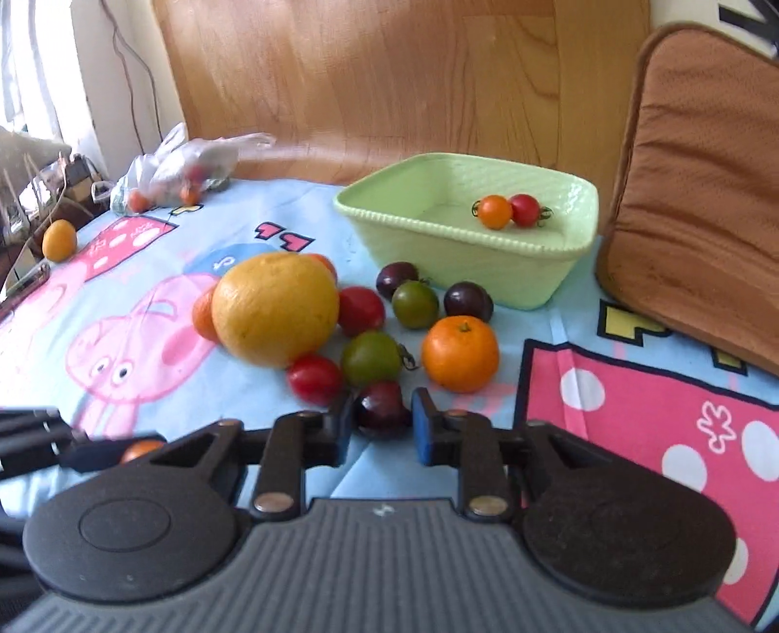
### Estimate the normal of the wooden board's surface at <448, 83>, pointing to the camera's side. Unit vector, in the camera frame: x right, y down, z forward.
[-0.50, 0.67, -0.55]

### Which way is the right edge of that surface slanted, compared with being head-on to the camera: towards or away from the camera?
towards the camera

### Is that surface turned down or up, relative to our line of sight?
down

